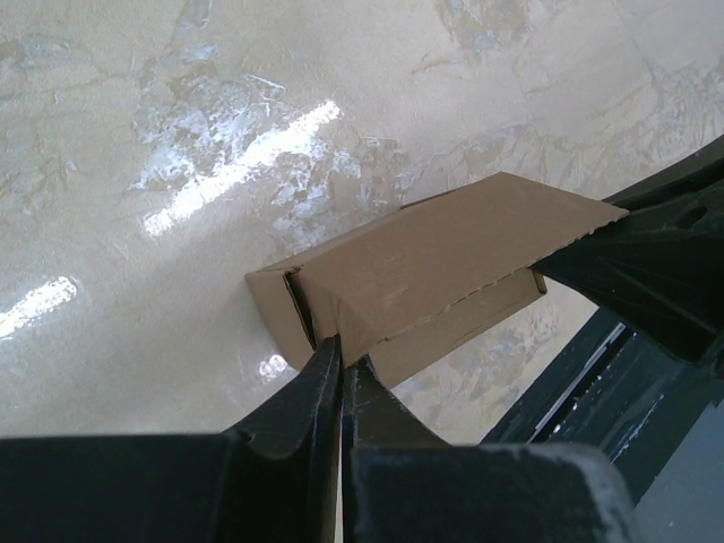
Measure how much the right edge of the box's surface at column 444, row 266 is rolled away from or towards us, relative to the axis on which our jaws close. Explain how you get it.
Normal (right, down, forward): (-0.11, -0.83, -0.54)
Line between the fingertips: (1.00, 0.00, 0.00)
Result: 7 deg towards
